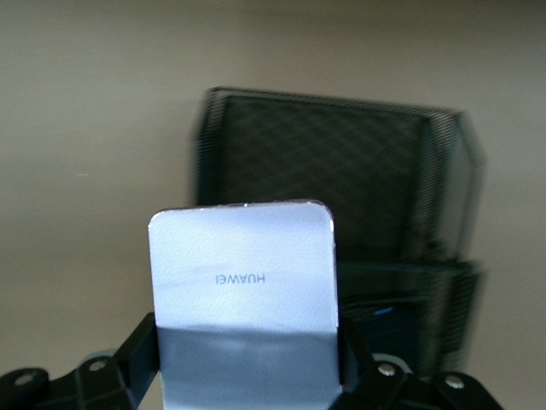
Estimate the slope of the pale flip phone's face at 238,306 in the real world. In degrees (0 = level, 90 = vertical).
10 deg

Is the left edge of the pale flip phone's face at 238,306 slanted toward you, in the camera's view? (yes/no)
no

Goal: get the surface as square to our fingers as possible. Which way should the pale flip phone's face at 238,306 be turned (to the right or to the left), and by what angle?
turn it right by 5 deg

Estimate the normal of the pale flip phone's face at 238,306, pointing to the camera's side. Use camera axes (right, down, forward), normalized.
[-0.08, 0.04, -1.00]

